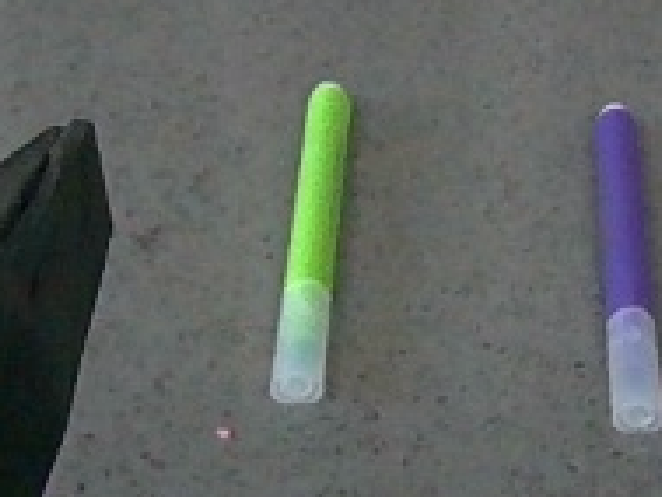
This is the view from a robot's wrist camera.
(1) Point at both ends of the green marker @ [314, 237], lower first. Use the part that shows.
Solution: [295, 401] and [332, 82]
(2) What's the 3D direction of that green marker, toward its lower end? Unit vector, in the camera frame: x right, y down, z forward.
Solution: (-0.07, 0.74, -0.67)
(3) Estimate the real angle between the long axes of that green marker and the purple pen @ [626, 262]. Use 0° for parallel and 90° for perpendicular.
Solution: 3°
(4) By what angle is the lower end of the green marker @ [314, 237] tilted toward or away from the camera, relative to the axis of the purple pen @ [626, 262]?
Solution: 1° away from the camera
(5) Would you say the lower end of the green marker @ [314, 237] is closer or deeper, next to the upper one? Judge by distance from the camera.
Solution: closer
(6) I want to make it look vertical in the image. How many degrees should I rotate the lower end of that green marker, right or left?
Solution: turn it 7° right
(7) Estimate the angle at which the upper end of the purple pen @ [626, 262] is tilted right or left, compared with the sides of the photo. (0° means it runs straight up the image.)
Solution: 4° left
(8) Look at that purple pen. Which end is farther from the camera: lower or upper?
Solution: the upper end
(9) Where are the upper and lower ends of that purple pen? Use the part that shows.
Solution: [614, 103] and [638, 430]
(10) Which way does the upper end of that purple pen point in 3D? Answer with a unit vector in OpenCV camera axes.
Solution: (0.11, -0.72, 0.69)
